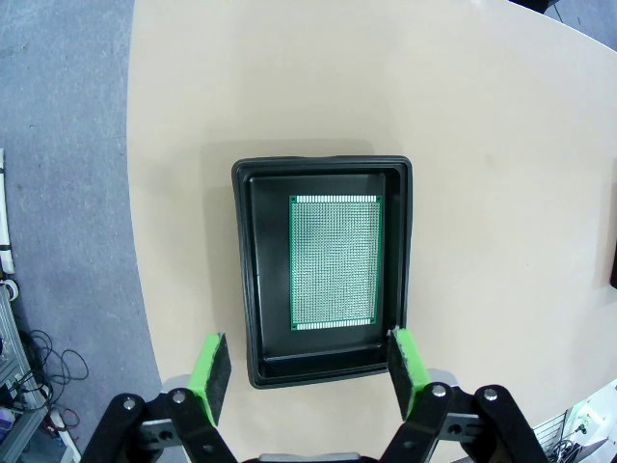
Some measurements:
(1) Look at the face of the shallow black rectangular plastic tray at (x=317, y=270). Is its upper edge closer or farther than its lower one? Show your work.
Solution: Normal (right, down, forward): x=0.15, y=0.19, z=-0.97
Result: Closer.
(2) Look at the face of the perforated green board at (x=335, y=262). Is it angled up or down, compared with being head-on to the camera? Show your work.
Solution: Normal (right, down, forward): x=0.15, y=0.19, z=-0.97
Result: Down.
